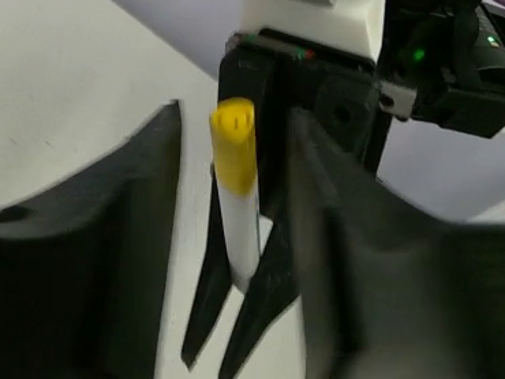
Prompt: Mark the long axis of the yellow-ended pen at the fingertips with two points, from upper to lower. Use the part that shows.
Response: column 235, row 98 and column 244, row 290

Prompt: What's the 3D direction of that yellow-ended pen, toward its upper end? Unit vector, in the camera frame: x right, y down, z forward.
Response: (-0.01, -0.46, -0.89)

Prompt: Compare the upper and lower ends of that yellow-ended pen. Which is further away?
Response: the lower end

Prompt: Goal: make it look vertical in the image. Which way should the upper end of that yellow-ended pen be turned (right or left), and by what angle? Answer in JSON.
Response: {"turn": "right", "degrees": 3}

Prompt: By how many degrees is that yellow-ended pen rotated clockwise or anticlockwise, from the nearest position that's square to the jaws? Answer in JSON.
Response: {"direction": "none", "degrees": 0}

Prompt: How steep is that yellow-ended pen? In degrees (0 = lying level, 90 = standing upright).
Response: 52°

